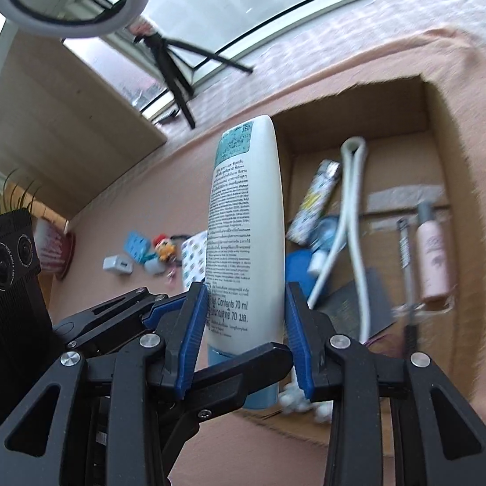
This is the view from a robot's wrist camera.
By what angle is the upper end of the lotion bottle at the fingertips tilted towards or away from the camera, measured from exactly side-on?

Away by 8°

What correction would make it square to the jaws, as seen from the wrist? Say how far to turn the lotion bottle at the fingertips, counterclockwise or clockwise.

Turn it counterclockwise by 1°

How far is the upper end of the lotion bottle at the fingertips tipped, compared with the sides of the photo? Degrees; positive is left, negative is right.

-1

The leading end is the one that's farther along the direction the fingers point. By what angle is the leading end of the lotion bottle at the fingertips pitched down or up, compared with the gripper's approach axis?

Up by 64°

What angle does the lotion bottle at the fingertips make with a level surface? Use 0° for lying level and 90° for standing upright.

14°

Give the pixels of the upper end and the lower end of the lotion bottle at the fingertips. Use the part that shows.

<247, 114> and <242, 367>

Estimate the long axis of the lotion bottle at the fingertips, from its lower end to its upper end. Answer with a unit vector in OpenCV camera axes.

[0.02, -0.99, 0.10]

